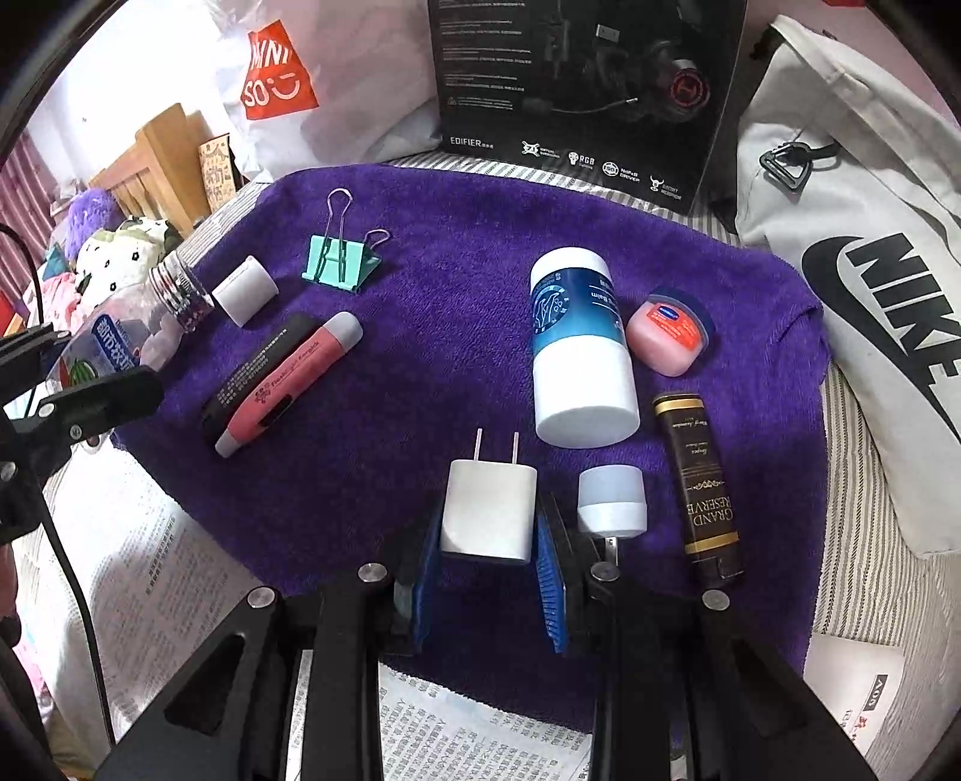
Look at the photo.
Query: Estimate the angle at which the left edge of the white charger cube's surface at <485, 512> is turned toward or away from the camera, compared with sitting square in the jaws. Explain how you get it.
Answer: Normal (right, down, forward): (-0.04, -0.51, -0.86)
Line between the fingertips: (1.00, 0.00, -0.02)
Result: 1° away from the camera
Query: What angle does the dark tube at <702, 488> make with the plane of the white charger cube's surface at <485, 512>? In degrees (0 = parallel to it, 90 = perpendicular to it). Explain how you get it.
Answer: Ends: upper <677, 389>; lower <717, 588>
Axis, lower to upper (right, down, forward): (-0.03, -0.87, 0.50)
Other normal: (-0.04, -0.51, -0.86)
Result: 1°
